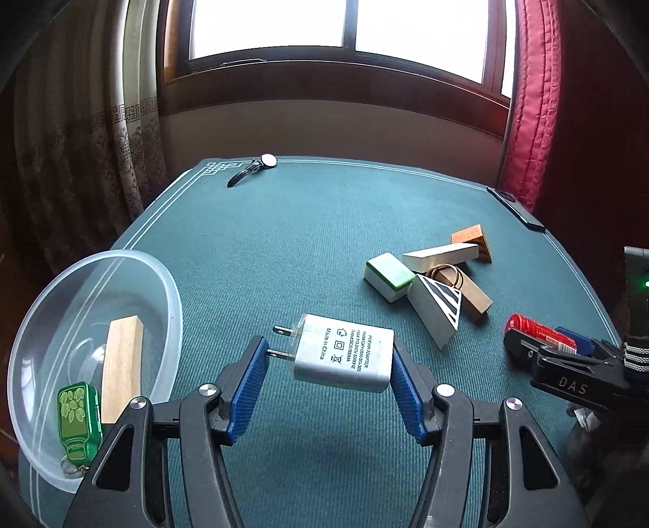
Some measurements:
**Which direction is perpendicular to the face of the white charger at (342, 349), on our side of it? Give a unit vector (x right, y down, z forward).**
[0.06, -0.64, -0.76]

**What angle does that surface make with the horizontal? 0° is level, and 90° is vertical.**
8 degrees

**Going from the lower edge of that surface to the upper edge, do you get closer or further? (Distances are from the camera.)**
Further

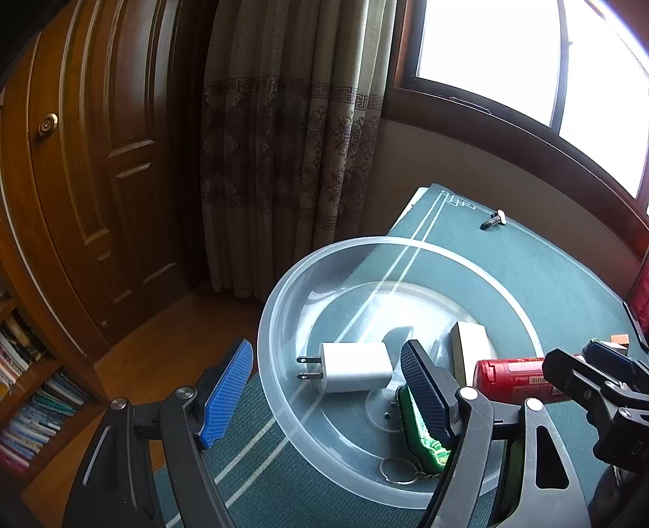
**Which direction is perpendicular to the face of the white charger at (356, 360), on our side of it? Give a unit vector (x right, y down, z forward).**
[0.14, -0.78, -0.60]

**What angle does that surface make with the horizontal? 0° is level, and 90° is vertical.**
2 degrees

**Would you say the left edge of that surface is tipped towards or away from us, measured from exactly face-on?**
Towards

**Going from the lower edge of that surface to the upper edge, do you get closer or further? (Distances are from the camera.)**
Further

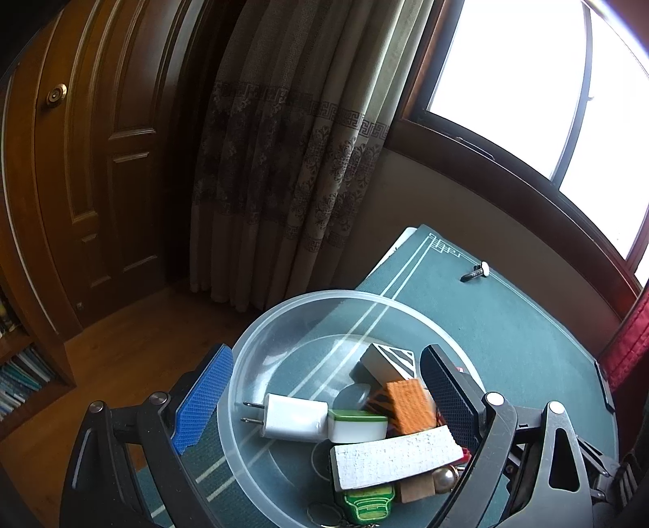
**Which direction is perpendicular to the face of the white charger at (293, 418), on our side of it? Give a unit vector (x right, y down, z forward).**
[0.31, -0.76, -0.58]

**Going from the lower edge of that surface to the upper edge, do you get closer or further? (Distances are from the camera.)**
Further

